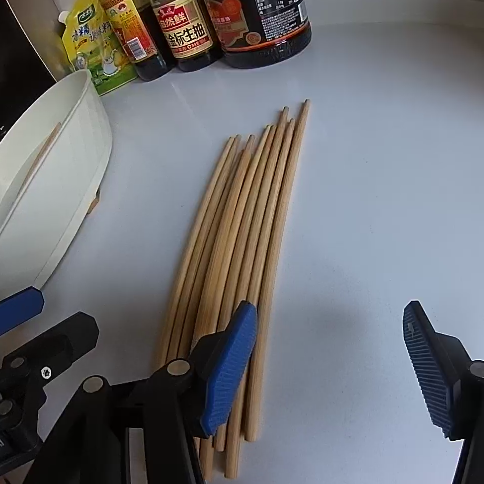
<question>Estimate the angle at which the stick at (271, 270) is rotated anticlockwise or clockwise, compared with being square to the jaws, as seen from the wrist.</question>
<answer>7 degrees clockwise</answer>
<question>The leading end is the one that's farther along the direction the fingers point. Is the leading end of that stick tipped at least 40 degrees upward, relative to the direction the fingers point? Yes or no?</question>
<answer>yes</answer>
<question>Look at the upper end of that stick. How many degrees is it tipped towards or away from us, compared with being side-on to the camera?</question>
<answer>27 degrees away from us</answer>
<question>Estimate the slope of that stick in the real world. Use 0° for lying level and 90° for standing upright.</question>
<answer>0 degrees</answer>
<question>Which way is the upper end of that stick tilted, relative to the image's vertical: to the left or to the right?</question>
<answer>to the right</answer>
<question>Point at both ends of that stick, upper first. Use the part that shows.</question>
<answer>(306, 99) and (248, 441)</answer>
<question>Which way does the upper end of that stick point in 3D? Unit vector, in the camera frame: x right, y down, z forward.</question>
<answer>(0.21, -0.89, 0.39)</answer>
